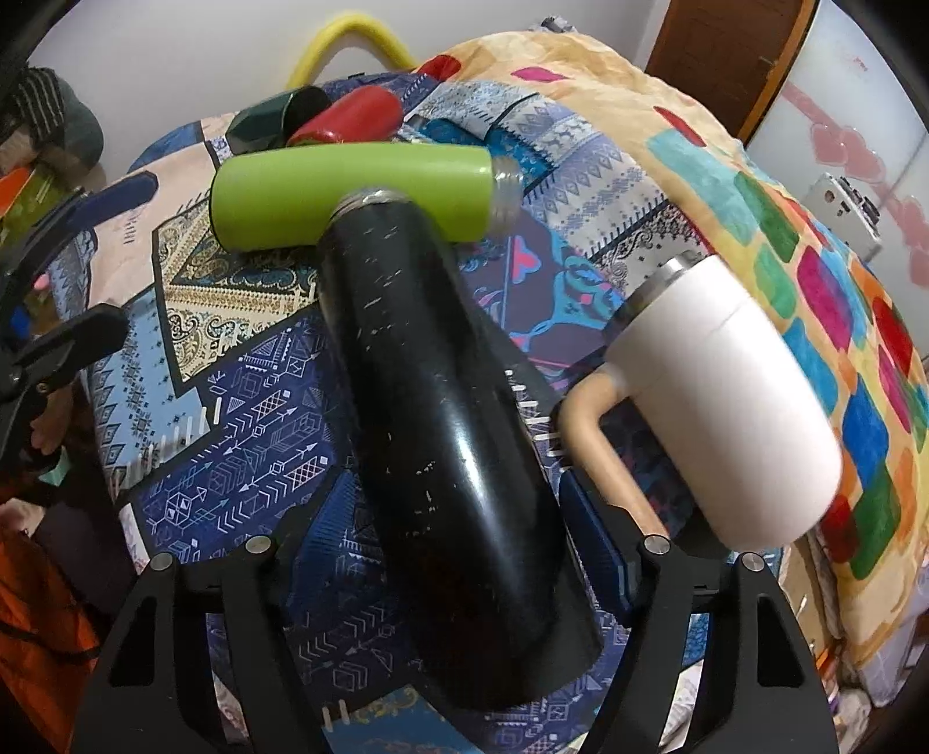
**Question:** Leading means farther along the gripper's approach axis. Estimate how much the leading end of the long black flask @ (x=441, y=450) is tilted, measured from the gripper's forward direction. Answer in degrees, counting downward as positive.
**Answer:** -55

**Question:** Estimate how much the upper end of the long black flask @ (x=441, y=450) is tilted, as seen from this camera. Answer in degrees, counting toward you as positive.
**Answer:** -19

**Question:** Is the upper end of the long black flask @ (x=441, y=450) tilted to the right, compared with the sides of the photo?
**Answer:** nope

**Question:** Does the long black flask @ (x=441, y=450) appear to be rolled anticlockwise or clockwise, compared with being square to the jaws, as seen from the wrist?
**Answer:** anticlockwise

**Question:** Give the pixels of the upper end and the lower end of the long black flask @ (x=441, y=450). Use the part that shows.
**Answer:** (x=363, y=191) and (x=530, y=701)

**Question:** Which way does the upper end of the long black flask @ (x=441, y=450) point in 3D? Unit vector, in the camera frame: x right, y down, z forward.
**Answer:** (-0.32, -0.88, 0.34)

